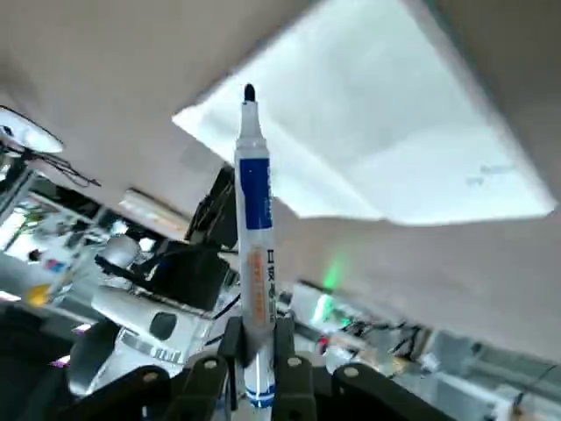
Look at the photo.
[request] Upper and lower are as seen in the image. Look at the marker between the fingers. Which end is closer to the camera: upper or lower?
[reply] The upper end
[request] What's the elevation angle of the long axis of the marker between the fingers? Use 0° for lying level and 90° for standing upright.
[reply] 55°
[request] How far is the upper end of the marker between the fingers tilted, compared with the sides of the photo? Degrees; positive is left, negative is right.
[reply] 2
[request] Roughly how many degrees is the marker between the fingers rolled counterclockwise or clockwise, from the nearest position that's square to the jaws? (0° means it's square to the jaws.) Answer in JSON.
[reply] {"direction": "counterclockwise", "degrees": 1}
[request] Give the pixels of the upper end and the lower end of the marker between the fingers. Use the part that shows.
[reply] 249,84 and 262,407
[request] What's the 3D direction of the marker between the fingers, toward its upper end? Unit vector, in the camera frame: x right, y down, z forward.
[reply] (-0.03, -1.00, -0.09)
